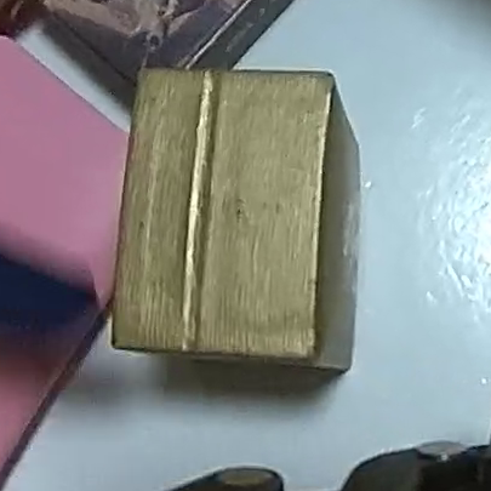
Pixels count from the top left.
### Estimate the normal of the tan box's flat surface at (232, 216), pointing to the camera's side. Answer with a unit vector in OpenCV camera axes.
(-0.22, -0.18, -0.96)

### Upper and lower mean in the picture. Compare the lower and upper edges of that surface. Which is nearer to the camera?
lower

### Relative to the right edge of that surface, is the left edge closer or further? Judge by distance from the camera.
further

